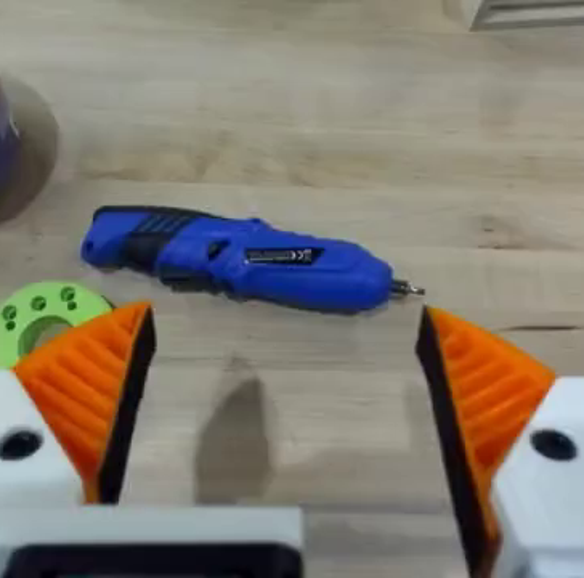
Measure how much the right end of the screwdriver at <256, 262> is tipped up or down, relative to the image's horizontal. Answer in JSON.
{"direction": "down", "degrees": 11}
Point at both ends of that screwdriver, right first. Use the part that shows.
<423, 296> and <84, 228>
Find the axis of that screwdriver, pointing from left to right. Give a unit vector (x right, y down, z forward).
(0.98, 0.20, 0.01)
